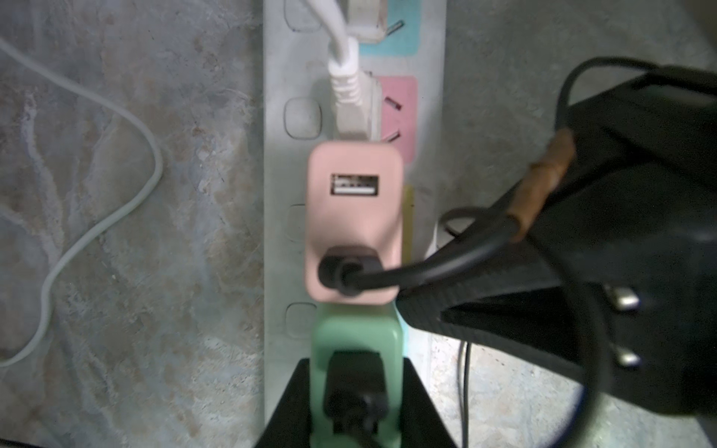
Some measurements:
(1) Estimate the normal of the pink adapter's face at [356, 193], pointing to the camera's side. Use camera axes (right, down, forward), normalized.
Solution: (0.03, 0.04, -1.00)
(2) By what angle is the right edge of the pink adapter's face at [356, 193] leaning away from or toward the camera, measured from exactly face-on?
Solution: Away by 1°
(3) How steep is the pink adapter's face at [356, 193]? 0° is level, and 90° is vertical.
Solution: 3°
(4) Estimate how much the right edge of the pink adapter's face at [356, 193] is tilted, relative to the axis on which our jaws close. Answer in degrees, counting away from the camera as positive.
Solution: 1
